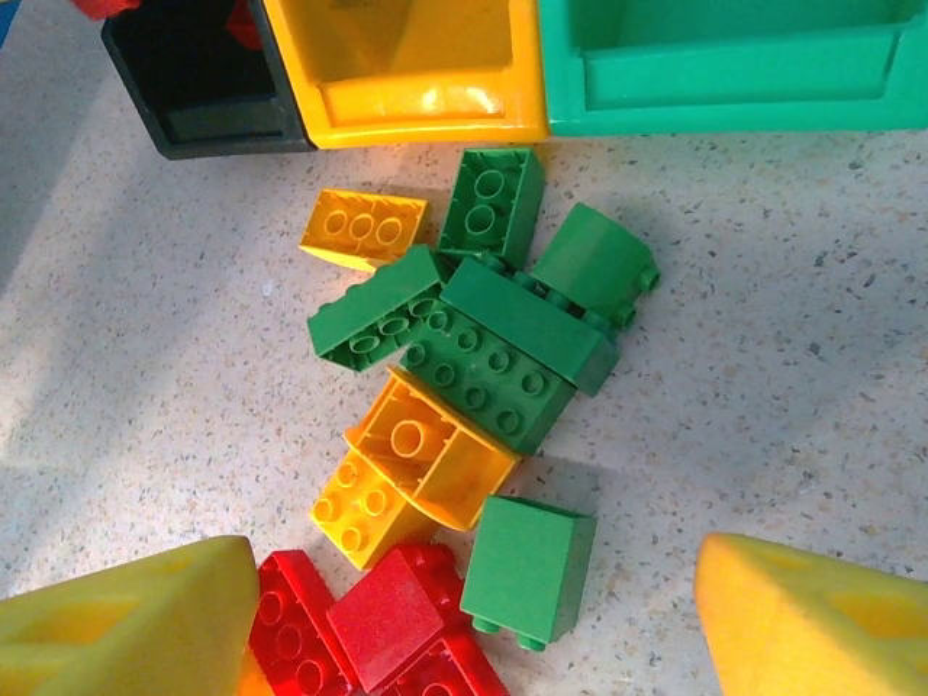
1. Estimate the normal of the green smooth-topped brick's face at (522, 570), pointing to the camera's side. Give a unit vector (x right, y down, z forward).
x=-0.42, y=-0.25, z=-0.87
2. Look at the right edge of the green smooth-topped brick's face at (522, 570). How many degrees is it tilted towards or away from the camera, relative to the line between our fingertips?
24 degrees towards the camera
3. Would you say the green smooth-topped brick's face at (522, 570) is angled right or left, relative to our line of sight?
Left
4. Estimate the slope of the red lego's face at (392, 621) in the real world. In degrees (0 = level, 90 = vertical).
1 degree
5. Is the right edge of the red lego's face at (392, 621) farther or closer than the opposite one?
Closer
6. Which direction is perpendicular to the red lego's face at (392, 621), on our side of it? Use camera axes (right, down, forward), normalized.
x=-0.42, y=-0.28, z=-0.86
